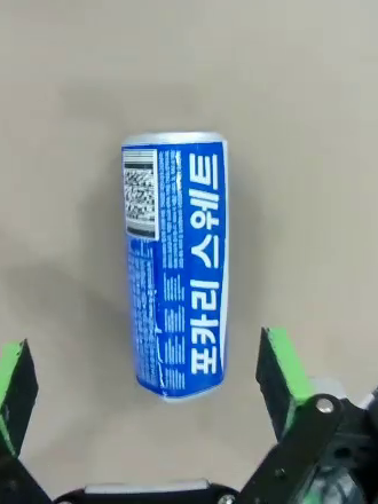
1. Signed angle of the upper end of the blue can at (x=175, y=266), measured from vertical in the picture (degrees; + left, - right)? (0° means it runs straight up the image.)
2
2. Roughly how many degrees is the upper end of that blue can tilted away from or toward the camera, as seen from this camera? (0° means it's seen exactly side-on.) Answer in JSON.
{"direction": "toward", "degrees": 18}
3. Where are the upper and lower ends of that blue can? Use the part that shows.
(x=170, y=132) and (x=177, y=400)
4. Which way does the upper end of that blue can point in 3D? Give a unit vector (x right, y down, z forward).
[-0.02, -0.97, -0.25]
